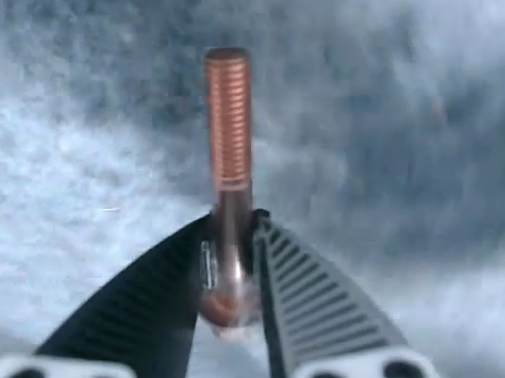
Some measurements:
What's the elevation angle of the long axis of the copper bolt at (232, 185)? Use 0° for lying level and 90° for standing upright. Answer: 13 deg.
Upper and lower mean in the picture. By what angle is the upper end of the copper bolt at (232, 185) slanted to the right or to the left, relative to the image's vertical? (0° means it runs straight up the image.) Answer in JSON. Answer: {"direction": "left", "degrees": 2}
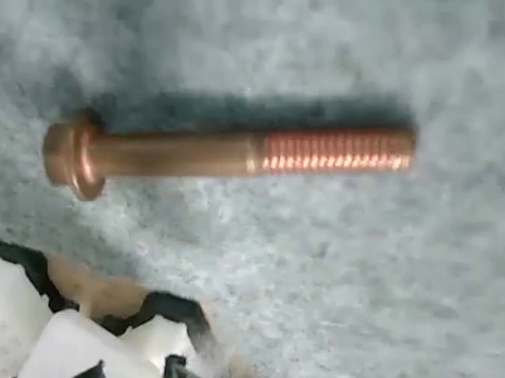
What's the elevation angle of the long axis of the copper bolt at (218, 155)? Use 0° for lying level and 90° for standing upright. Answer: 1 deg.
